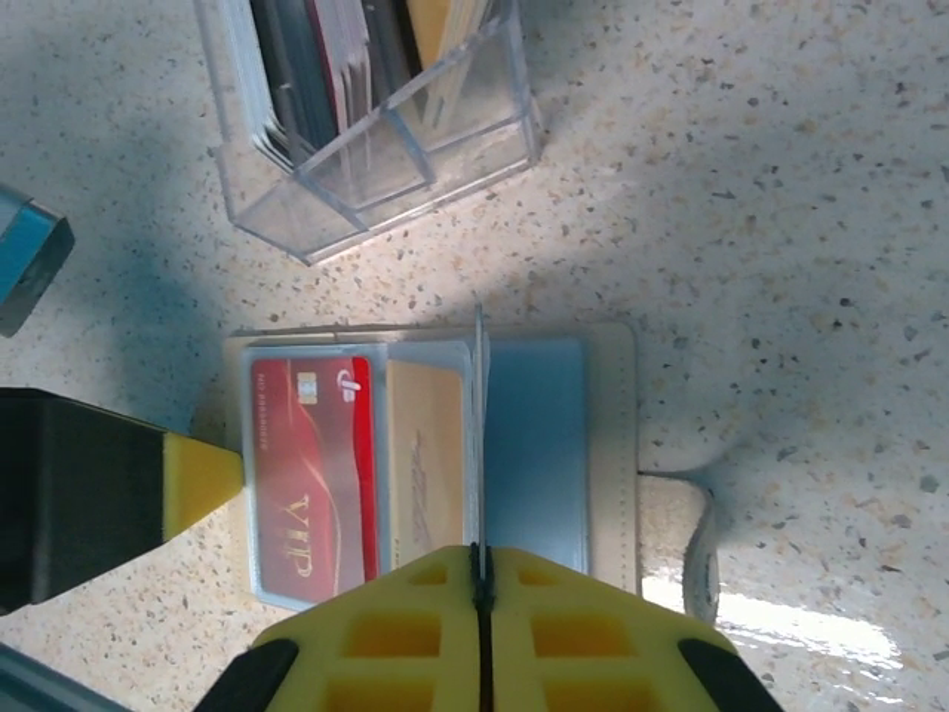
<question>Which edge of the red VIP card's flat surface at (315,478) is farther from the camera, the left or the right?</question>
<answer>the left edge</answer>
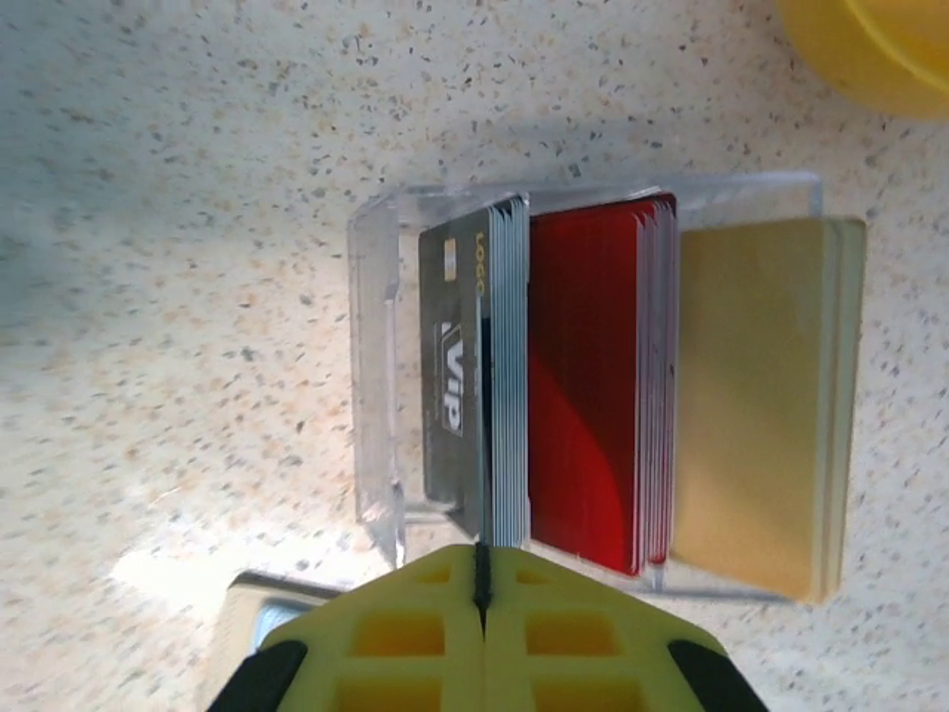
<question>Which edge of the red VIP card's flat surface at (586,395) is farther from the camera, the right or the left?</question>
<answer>the left edge</answer>
